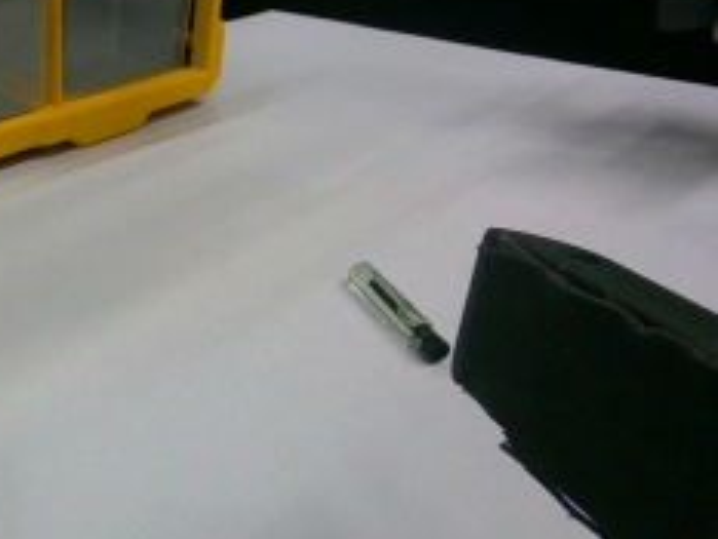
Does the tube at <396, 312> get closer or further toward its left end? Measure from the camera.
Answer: Further.
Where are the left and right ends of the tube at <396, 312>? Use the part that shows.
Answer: <352, 268> and <443, 357>
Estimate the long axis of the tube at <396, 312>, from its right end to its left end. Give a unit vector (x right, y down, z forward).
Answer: (-0.49, -0.51, 0.70)
